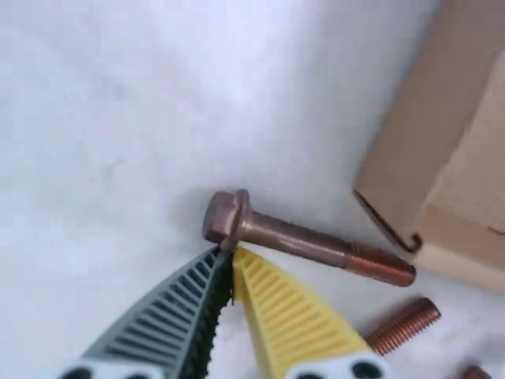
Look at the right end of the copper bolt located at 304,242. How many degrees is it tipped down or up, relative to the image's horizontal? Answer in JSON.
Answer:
{"direction": "down", "degrees": 17}
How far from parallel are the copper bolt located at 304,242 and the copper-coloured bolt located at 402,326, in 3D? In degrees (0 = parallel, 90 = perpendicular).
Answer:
63 degrees
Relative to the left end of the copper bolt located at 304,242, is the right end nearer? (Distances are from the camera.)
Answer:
no
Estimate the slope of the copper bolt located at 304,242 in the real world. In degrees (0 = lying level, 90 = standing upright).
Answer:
7 degrees
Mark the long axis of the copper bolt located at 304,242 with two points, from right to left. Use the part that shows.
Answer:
415,275 and 206,213
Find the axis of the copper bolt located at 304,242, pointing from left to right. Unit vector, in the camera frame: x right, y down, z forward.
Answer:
[0.92, 0.30, 0.25]
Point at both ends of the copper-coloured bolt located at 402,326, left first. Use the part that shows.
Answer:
372,349 and 433,303
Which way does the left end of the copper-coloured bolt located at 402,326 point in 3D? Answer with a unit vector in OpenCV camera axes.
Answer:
[-0.74, 0.66, 0.13]
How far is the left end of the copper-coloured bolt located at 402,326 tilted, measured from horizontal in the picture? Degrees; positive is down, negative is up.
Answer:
37
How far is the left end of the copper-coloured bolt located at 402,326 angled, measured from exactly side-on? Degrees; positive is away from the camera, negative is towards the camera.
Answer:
3
